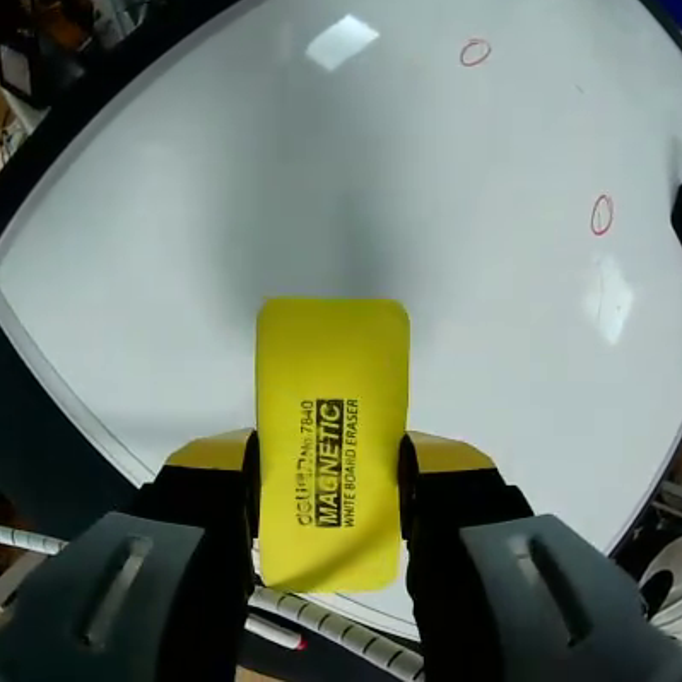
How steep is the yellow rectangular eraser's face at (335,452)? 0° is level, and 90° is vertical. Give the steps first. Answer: Normal (right, down, forward): x=0.06, y=-0.05, z=-1.00
Up: x=0.13, y=0.09, z=-0.99
Result: 9 degrees.
